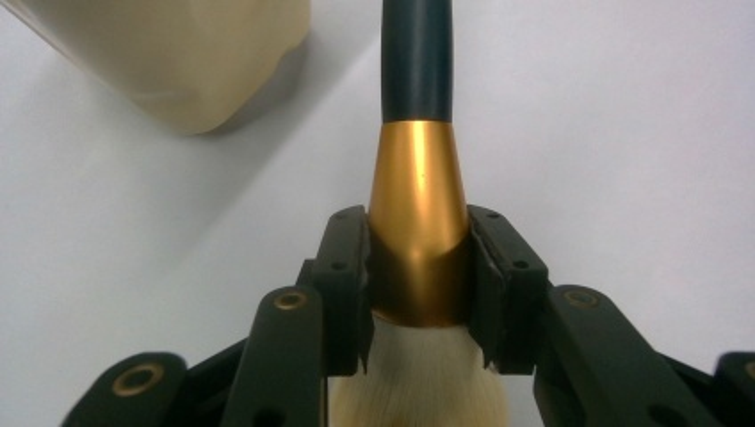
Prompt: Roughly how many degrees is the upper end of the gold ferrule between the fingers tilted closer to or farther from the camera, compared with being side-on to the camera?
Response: Closer to the camera by 2 degrees.

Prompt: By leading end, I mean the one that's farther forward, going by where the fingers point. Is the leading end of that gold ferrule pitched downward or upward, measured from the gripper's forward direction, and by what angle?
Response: Upward by 73 degrees.

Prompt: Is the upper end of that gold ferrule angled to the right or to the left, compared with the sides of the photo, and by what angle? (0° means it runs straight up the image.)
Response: 0 degrees.

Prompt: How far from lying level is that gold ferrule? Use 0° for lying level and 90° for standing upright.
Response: 11 degrees.

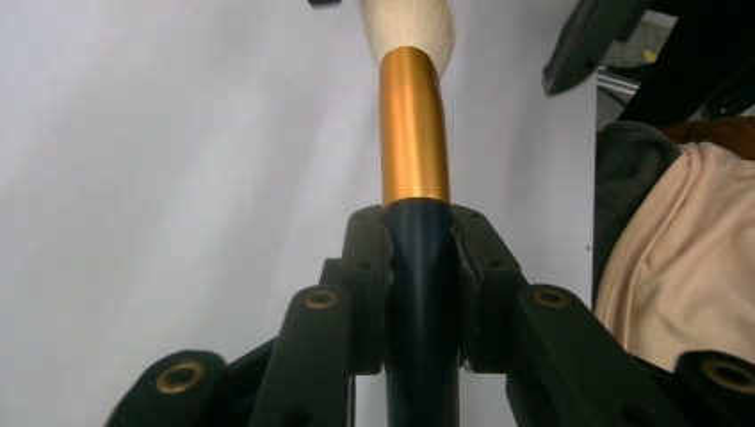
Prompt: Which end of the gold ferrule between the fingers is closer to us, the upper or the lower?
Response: The lower end.

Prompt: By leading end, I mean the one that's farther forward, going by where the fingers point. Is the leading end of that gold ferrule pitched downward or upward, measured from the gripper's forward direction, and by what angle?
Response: Upward by 53 degrees.

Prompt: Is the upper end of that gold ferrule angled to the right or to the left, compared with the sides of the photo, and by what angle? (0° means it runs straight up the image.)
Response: To the left by 5 degrees.

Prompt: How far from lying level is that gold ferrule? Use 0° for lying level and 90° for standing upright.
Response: 5 degrees.

